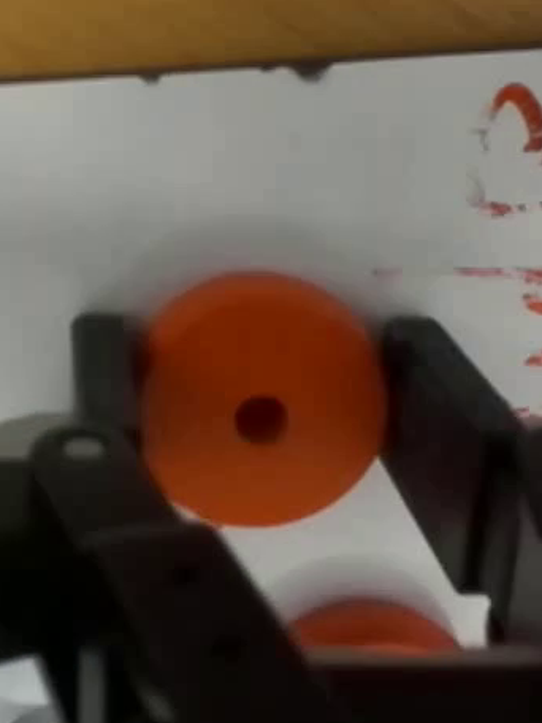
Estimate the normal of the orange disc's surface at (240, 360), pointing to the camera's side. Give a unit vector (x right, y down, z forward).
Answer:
(0.19, 0.30, -0.94)
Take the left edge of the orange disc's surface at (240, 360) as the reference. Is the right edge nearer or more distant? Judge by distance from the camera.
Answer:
more distant
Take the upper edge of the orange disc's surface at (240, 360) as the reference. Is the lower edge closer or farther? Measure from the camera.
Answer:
farther
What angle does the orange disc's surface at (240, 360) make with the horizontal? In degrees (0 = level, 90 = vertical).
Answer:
1 degree
